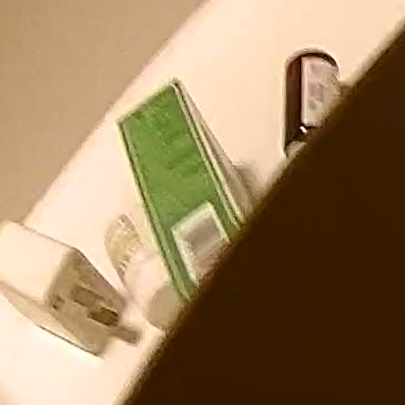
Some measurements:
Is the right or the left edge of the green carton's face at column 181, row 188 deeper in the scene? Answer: left
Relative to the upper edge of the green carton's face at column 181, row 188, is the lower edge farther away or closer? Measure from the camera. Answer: closer
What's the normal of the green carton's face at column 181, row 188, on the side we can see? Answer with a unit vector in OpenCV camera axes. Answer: x=-0.49, y=-0.57, z=-0.66
